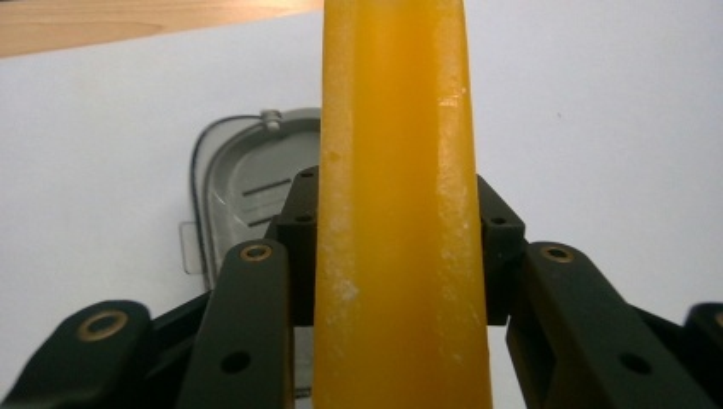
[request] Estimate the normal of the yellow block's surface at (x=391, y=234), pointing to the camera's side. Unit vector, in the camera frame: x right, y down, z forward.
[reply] [-0.03, -0.20, -0.98]
